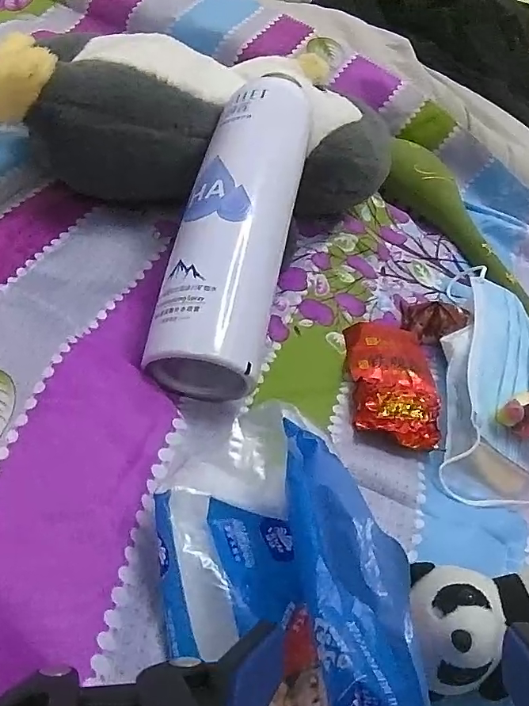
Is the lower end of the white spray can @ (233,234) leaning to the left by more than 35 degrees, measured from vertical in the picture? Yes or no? no
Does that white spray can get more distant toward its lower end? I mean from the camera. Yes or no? no
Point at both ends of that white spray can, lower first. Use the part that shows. (199,399) and (279,74)
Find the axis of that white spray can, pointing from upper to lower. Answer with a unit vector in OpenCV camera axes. (-0.13, 0.90, -0.42)
